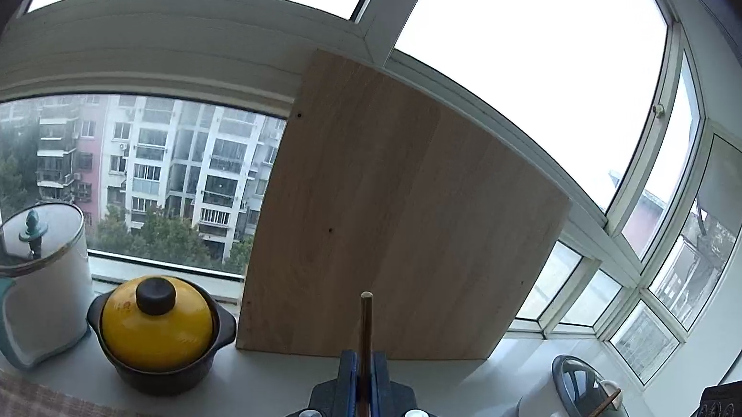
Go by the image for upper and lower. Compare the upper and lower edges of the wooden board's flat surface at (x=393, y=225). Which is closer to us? the upper edge
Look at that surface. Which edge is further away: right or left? the right edge
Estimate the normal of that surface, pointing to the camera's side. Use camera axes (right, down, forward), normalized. [0.34, 0.28, -0.90]
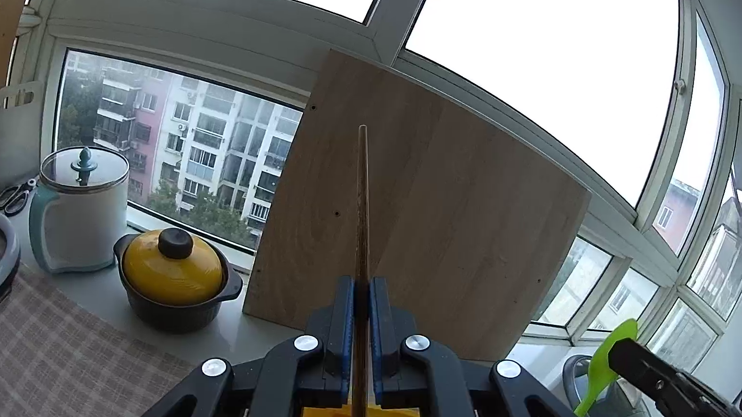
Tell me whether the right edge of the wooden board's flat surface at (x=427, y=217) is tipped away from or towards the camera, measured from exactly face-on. away from the camera
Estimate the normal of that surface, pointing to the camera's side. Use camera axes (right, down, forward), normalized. [0.16, 0.26, -0.95]
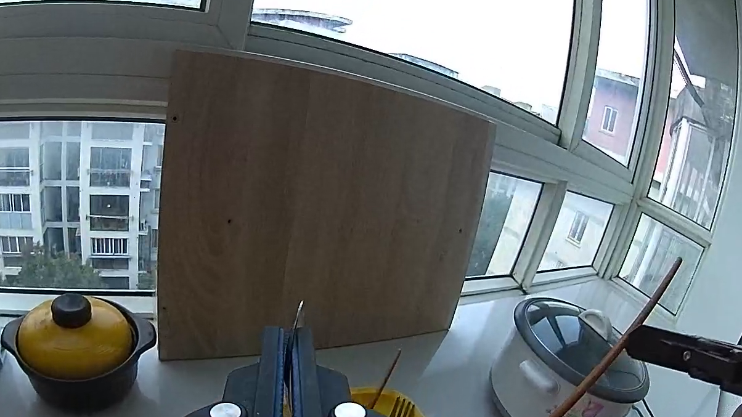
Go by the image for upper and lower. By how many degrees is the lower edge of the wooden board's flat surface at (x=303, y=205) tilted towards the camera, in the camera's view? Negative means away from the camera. -14
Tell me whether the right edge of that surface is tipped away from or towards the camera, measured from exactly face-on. away from the camera
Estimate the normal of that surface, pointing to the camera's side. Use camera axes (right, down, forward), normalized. [0.54, 0.23, -0.81]
